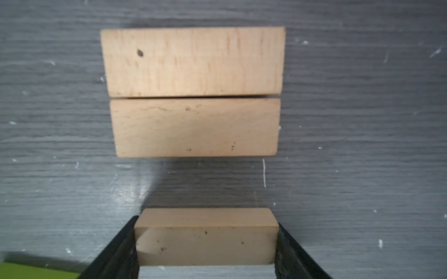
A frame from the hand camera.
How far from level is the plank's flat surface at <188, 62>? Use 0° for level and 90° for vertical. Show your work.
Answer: Normal (right, down, forward): (0.07, 0.19, -0.98)
Up: (0.07, 0.21, -0.98)
Result: 1°
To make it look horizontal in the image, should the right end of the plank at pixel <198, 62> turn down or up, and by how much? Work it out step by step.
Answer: Ends: right <285, 61>; left <101, 64>
Result: turn it down by 1°
